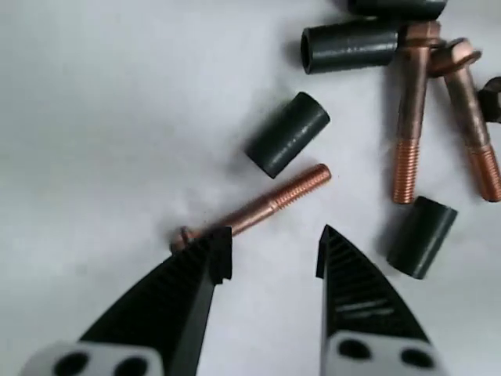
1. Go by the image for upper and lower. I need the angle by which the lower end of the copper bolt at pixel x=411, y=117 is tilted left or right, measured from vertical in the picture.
6 degrees left
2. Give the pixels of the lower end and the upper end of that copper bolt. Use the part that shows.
x=402, y=203 and x=420, y=22
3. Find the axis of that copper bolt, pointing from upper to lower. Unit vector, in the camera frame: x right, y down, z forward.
[0.01, 0.97, 0.25]
